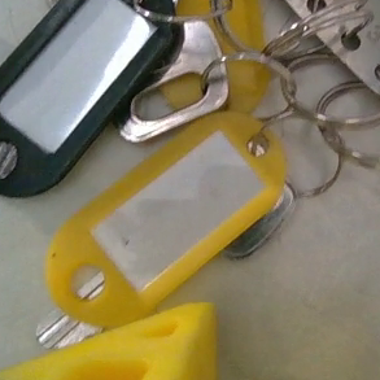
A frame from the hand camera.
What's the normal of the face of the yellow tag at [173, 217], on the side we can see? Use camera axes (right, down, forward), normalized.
[-0.06, -0.06, -1.00]

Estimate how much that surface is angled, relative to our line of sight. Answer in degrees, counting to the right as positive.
-5

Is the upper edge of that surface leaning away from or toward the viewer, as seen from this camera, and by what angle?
1 deg away

